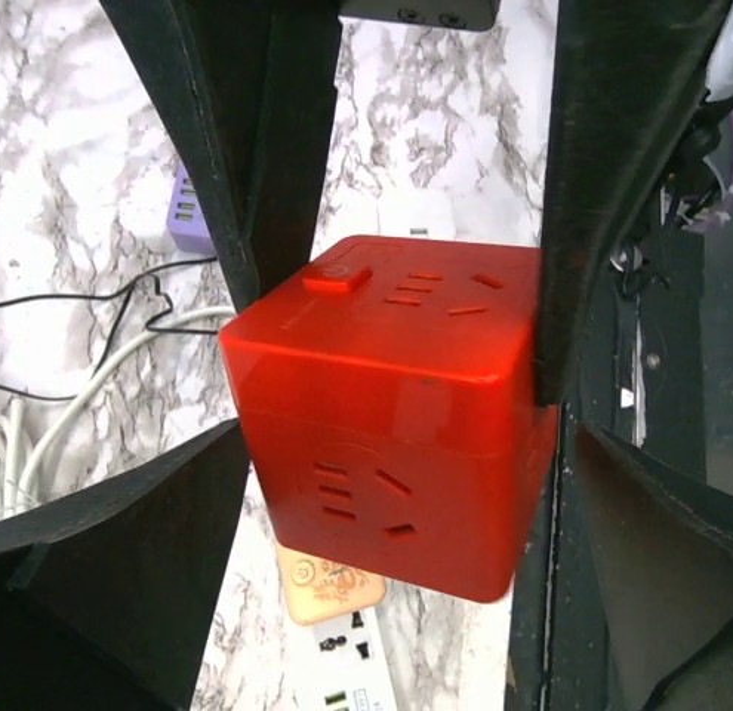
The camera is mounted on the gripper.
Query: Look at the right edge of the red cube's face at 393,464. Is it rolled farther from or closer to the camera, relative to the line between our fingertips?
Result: closer
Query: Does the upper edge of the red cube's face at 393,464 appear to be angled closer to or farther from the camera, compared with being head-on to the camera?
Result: closer
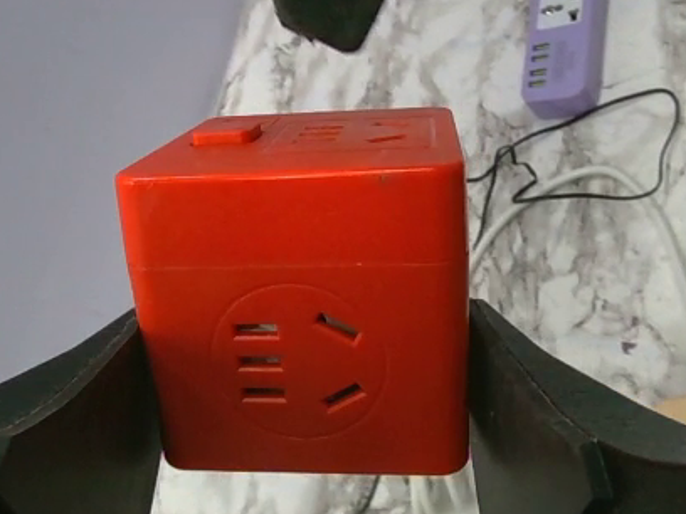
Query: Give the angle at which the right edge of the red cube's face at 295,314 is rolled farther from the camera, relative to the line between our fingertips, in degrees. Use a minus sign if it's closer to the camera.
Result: -5
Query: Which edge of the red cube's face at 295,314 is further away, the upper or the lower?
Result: lower
